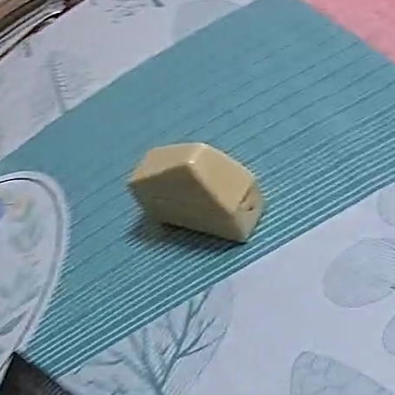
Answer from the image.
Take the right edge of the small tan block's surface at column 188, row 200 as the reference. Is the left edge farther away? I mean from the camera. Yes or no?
Yes

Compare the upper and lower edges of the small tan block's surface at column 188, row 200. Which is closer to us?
Upper

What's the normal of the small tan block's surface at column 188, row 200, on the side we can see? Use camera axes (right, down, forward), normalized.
(-0.53, 0.65, -0.55)

